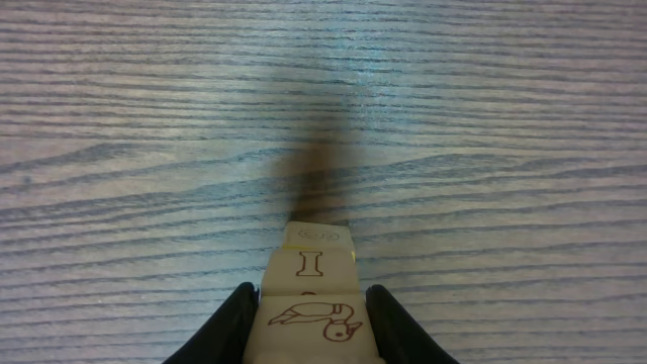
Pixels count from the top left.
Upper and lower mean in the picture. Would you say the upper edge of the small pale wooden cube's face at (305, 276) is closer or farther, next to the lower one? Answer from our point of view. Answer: farther
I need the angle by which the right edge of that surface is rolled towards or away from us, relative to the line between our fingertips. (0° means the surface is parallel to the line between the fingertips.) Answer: 1° away
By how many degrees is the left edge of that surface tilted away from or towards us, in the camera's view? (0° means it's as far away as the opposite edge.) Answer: 0°
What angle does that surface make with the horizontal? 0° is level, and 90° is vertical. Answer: 86°
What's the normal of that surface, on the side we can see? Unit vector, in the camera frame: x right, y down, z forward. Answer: (0.02, -0.97, -0.25)
